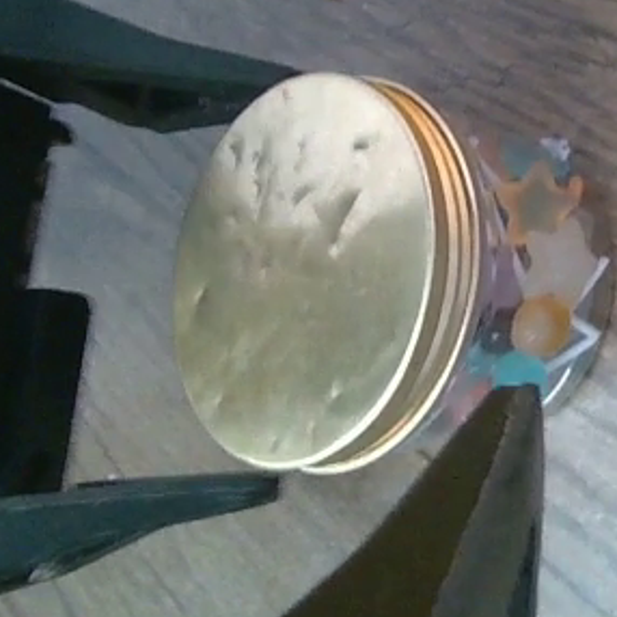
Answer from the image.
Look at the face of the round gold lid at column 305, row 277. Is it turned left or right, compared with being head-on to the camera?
left

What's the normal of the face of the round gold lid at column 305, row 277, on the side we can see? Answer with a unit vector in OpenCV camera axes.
(-0.77, -0.05, -0.64)

